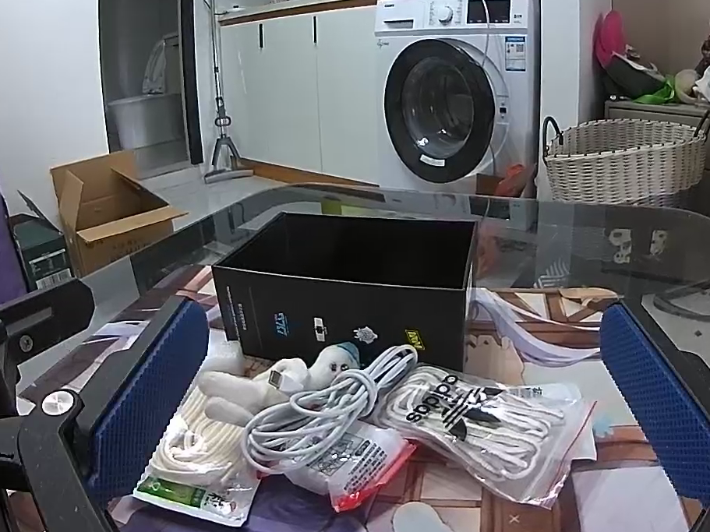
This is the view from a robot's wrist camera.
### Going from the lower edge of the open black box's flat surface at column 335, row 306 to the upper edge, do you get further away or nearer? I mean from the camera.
Nearer

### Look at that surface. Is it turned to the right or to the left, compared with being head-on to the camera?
Left

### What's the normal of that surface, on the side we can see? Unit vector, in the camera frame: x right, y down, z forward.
[-0.29, 0.39, -0.87]

